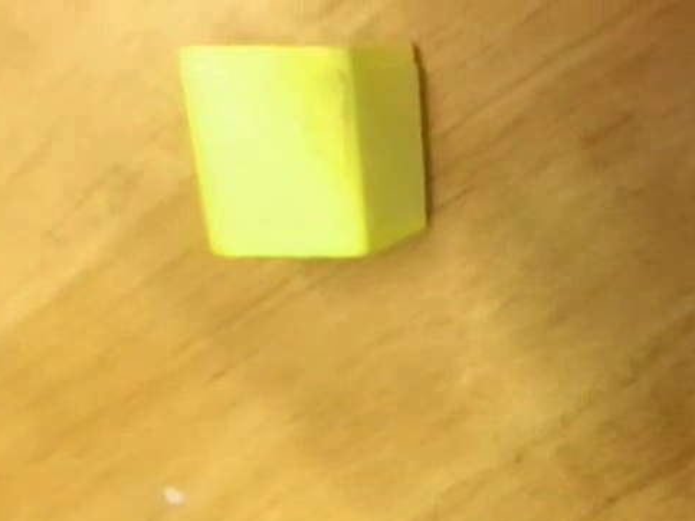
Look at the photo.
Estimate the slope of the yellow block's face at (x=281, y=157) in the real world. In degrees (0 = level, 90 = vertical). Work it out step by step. Normal (right, down, forward): (-0.23, 0.22, -0.95)
Up: (-0.26, 0.23, -0.94)
Result: 2°
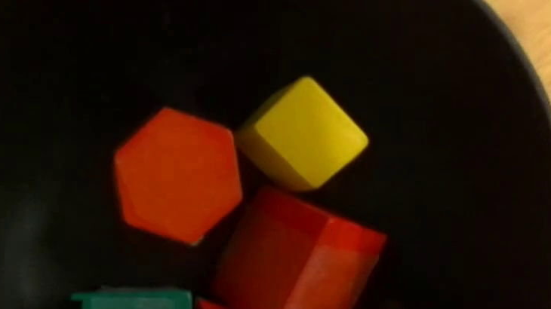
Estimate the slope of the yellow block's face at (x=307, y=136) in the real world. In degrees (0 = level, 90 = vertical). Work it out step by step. Normal (right, down, forward): (0.22, 0.12, -0.97)
Up: (0.27, 0.03, -0.96)
Result: 6°
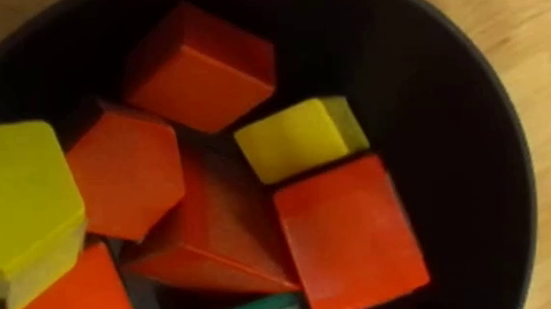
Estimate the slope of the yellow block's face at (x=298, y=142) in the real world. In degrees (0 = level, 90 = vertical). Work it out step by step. Normal (right, down, forward): (-0.20, 0.48, -0.86)
Up: (0.38, 0.24, -0.89)
Result: 37°
